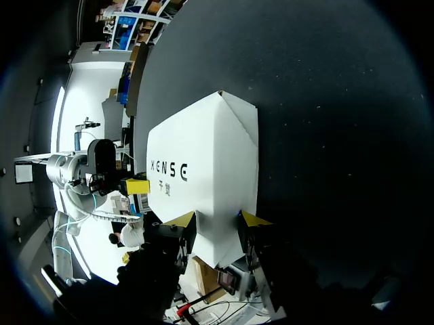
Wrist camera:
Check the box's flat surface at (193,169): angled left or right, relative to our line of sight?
Left.
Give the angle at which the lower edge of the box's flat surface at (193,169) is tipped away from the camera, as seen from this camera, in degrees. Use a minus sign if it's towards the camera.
5
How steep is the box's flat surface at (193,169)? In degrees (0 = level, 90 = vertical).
2 degrees.
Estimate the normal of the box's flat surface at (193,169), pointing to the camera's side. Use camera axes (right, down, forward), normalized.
x=-0.75, y=0.01, z=-0.66
